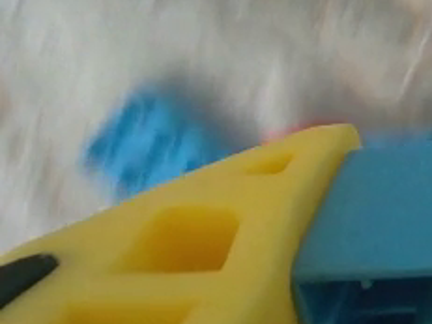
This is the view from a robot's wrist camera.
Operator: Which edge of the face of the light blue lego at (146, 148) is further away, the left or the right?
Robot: the left edge
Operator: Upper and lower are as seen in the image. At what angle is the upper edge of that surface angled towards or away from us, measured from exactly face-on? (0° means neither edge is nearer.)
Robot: 1° towards us
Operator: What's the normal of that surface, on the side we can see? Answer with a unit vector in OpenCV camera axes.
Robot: (-0.47, 0.04, -0.88)
